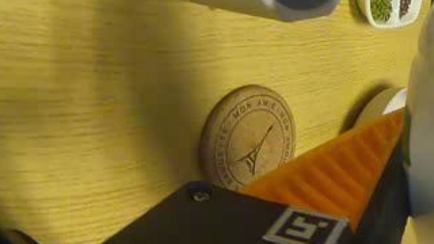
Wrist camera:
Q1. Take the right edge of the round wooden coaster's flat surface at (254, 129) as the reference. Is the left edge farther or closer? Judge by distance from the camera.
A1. closer

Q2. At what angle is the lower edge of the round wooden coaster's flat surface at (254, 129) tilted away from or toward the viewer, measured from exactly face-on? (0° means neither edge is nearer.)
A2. 10° away from the viewer

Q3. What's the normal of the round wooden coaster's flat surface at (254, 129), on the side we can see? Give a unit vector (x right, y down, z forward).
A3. [0.70, 0.12, -0.70]

